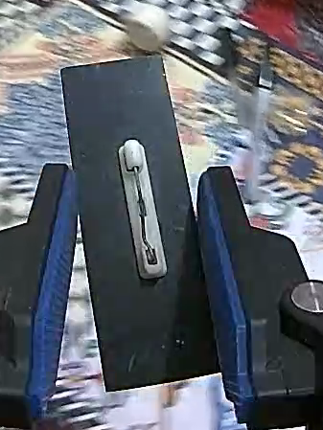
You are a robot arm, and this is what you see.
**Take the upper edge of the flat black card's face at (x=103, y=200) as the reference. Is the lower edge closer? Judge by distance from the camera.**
Yes.

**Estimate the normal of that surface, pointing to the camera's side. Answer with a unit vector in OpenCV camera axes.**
[0.03, -0.27, -0.96]

